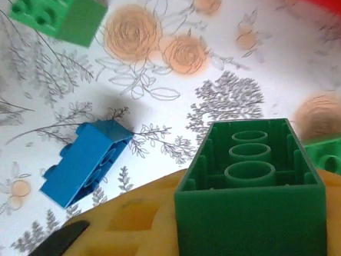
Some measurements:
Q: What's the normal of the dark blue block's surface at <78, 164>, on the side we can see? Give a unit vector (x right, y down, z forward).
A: x=-0.26, y=0.11, z=-0.96
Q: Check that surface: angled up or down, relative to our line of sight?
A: Down
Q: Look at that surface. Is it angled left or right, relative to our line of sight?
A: Left
